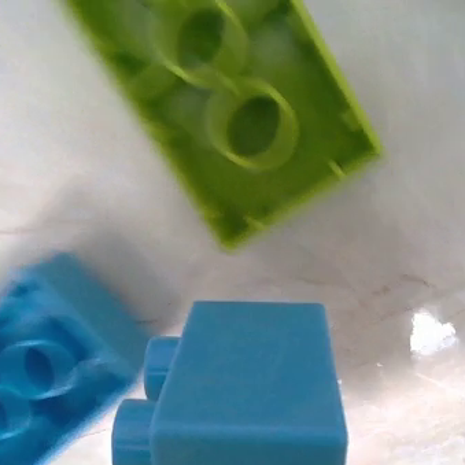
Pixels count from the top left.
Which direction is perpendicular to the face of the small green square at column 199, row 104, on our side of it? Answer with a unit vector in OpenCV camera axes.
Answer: (-0.16, 0.20, -0.97)
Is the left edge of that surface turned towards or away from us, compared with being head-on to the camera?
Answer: Away.
